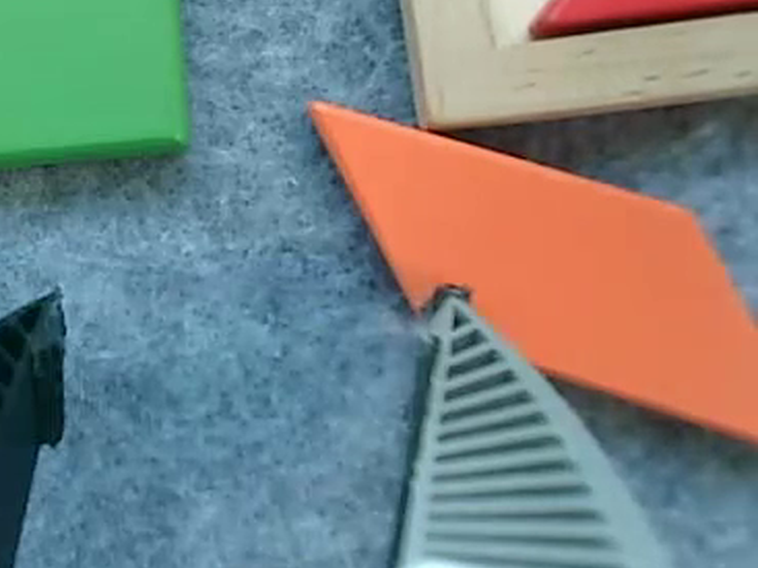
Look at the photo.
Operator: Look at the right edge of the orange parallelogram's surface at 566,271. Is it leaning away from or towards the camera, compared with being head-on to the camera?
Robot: Away
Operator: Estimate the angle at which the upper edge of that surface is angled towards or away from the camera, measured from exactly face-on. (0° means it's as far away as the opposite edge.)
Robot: Towards by 2°
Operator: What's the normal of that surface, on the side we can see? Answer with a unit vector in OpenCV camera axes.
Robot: (0.13, 0.05, -0.99)
